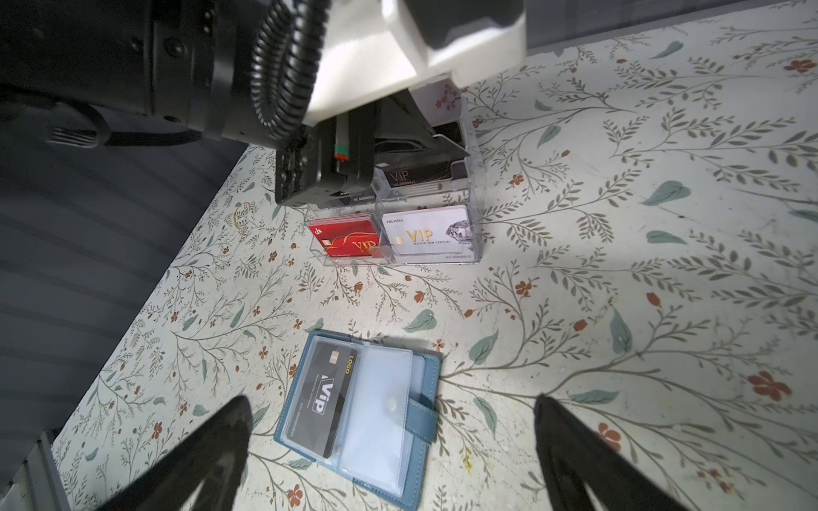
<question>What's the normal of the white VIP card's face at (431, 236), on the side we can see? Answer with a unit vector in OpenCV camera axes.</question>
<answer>[-0.33, 0.59, -0.74]</answer>
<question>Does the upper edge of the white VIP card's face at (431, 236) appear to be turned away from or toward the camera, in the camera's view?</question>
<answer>Toward the camera</answer>
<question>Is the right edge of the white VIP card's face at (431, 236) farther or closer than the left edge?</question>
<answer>Closer</answer>
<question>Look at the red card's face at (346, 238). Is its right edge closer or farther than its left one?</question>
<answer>Closer</answer>
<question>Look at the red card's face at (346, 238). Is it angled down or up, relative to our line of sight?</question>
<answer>Down</answer>
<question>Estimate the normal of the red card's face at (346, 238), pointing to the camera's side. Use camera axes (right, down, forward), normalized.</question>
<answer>[-0.27, 0.75, -0.61]</answer>
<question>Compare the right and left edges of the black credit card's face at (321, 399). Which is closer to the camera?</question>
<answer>The right edge</answer>
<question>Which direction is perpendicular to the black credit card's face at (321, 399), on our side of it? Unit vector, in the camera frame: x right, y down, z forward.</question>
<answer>[-0.41, -0.45, -0.80]</answer>
